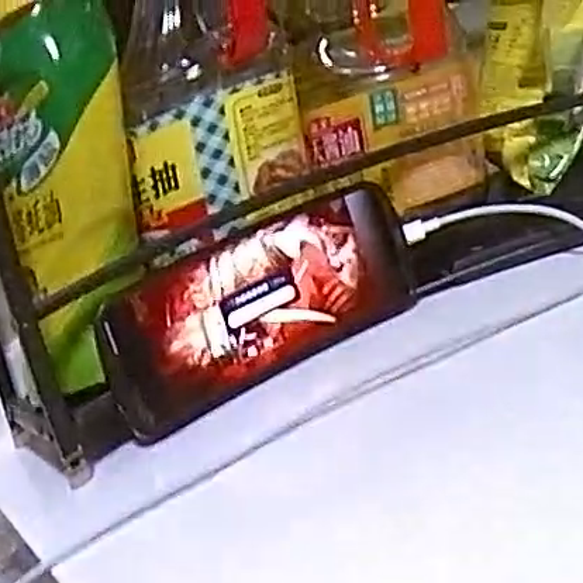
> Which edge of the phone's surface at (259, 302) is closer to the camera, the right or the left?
the left edge
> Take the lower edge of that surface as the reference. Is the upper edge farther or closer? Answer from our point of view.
farther
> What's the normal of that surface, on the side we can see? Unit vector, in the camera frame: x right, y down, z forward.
(0.27, -0.23, -0.94)
